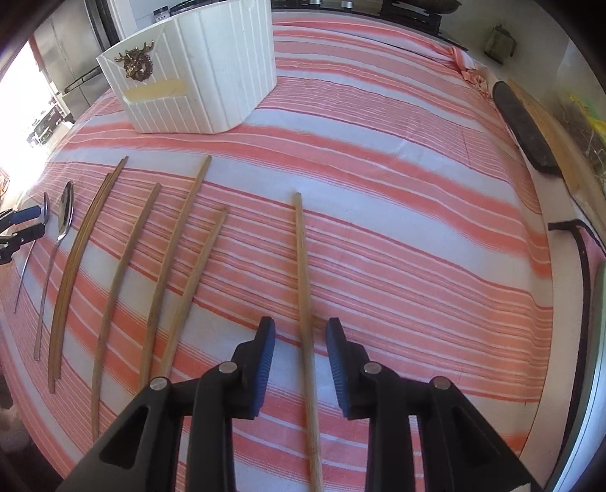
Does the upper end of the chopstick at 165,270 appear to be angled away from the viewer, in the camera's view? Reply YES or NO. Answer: YES
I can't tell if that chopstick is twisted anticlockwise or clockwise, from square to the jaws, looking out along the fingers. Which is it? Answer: Clockwise.
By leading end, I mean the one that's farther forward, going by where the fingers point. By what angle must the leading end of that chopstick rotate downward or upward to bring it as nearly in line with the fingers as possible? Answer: Turn it down by 55 degrees.
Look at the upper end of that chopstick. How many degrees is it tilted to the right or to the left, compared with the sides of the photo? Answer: Right by 16 degrees.
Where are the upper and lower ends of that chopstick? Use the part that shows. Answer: 210,155 and 143,391
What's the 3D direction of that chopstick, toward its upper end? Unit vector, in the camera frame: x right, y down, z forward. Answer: (0.13, -0.90, 0.41)
